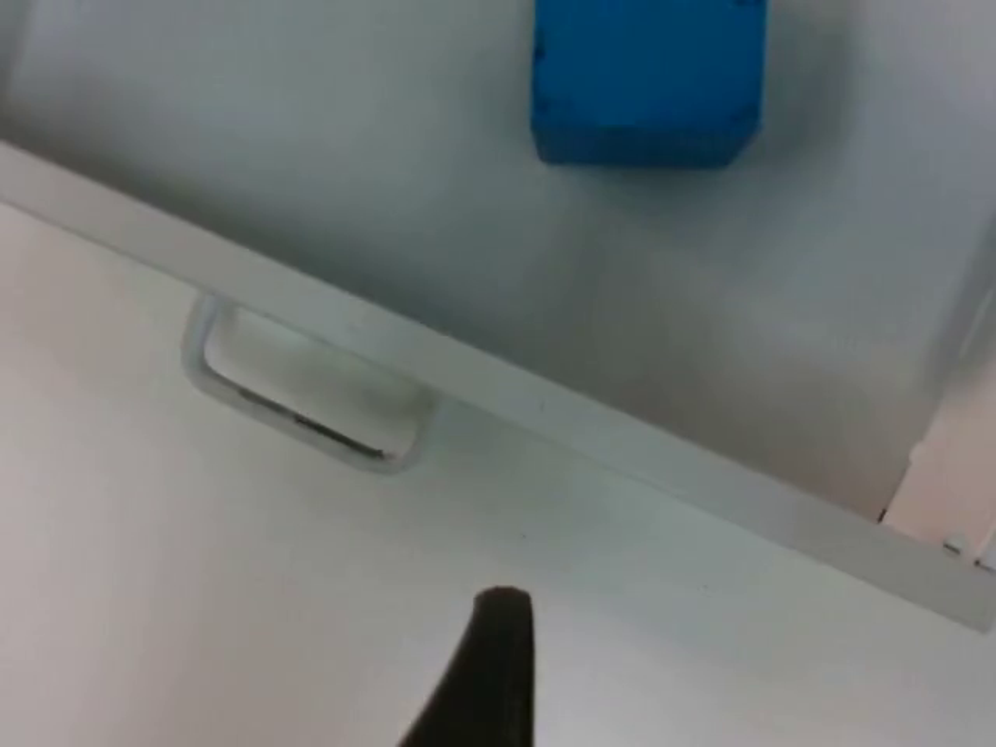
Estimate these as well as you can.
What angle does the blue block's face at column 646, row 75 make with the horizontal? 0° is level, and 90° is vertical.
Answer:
11 degrees
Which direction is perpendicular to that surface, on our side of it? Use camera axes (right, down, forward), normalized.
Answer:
[-0.15, 0.09, -0.98]
